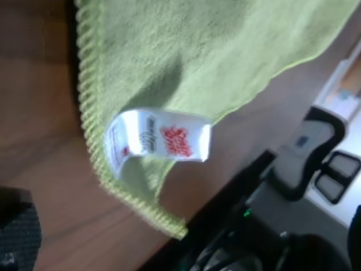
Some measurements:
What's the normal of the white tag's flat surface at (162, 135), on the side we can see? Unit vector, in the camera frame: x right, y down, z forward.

[-0.07, 0.68, -0.73]

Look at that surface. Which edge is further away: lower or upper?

lower

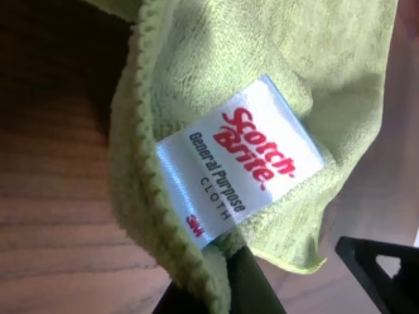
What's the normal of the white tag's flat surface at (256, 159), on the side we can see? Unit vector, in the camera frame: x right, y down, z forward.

[0.41, -0.21, -0.89]

